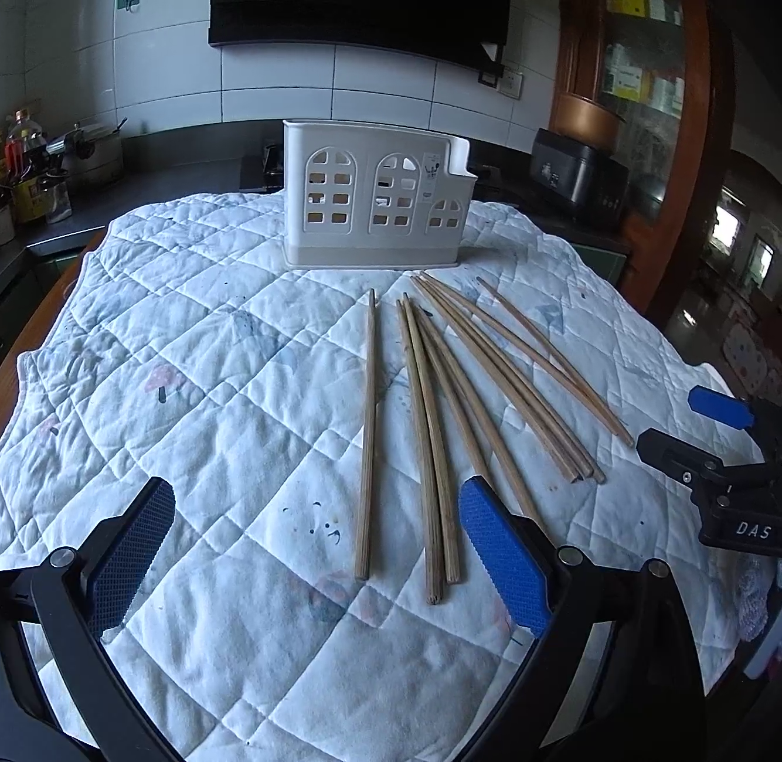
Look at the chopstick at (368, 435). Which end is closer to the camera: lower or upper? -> The lower end
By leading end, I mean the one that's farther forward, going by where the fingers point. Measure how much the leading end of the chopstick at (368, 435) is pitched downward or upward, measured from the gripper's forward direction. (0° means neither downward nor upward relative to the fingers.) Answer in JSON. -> {"direction": "up", "degrees": 29}
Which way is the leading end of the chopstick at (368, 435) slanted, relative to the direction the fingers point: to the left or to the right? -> Right
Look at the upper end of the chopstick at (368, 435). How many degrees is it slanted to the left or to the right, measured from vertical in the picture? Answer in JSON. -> {"direction": "right", "degrees": 2}
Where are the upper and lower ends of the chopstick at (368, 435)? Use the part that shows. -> (371, 289) and (359, 579)
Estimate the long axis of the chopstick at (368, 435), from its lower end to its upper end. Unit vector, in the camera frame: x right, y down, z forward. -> x=-0.02, y=-0.70, z=0.71
